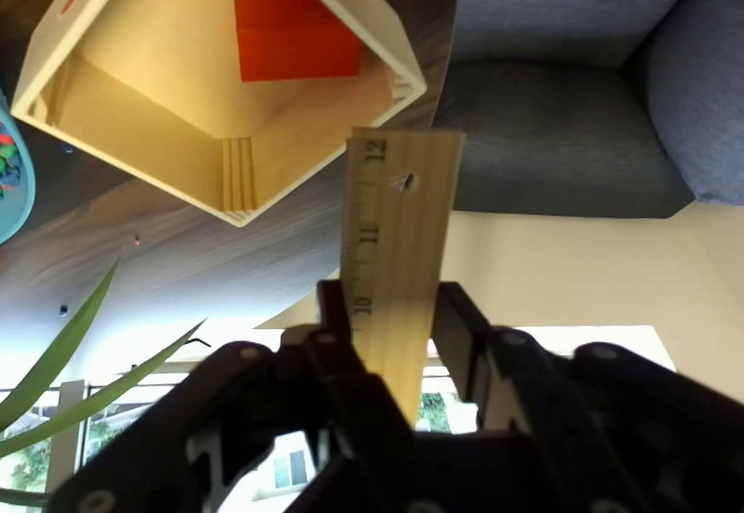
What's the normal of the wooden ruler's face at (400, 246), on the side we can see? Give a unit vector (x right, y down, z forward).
(0.15, 0.36, -0.92)
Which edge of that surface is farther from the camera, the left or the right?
right
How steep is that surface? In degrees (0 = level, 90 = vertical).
36 deg
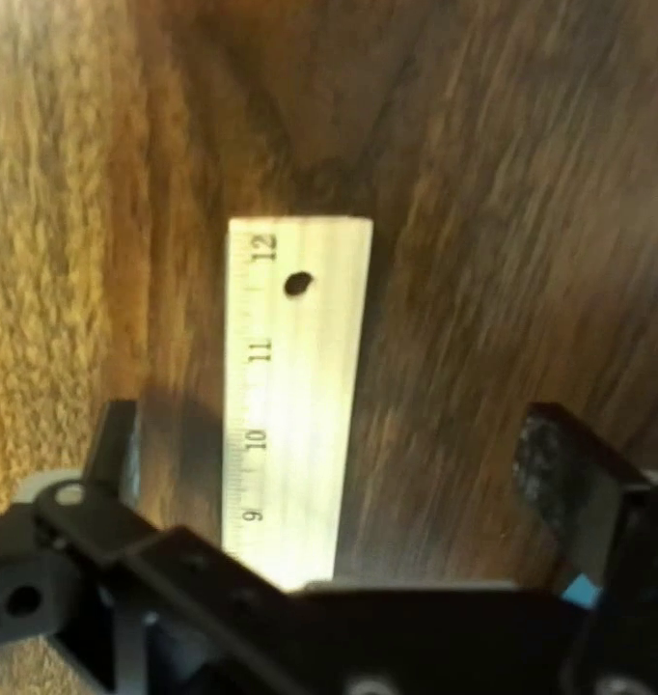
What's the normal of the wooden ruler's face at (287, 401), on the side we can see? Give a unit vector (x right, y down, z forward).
(0.18, 0.49, -0.85)
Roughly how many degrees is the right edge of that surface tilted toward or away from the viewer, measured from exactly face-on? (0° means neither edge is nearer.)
away by 9 deg
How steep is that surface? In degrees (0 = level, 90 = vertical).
2 deg
